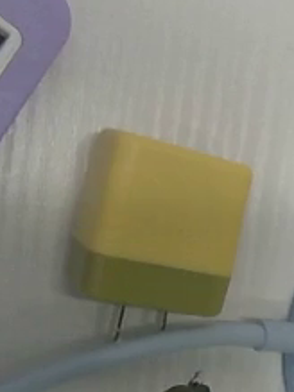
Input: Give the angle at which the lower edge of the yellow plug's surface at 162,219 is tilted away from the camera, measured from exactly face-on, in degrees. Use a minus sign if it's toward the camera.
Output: 4
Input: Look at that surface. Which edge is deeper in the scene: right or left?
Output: the right edge
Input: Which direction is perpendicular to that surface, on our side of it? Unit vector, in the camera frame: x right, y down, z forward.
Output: x=0.29, y=0.03, z=-0.96
